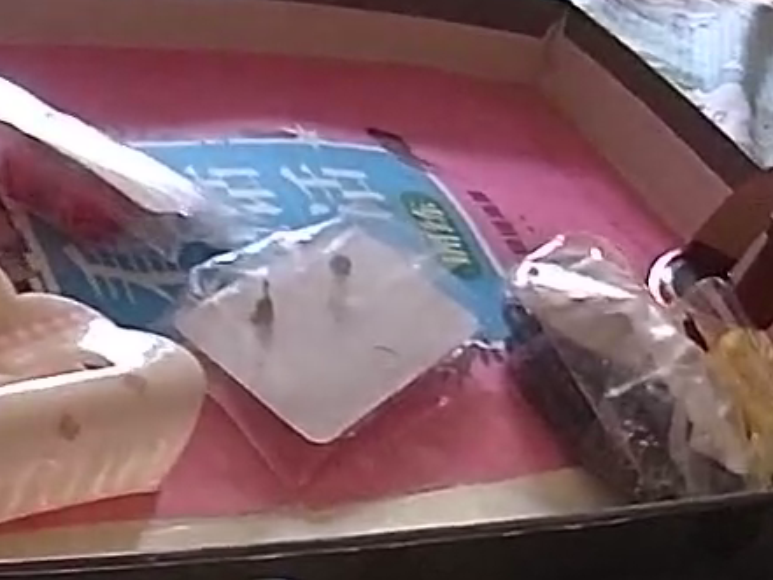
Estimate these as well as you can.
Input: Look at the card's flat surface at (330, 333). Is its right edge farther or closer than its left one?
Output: farther
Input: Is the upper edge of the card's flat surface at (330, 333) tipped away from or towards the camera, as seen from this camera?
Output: away from the camera
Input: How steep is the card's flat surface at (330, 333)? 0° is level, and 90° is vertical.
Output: 7 deg
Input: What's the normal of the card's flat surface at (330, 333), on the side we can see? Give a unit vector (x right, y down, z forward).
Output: (0.38, -0.69, -0.62)
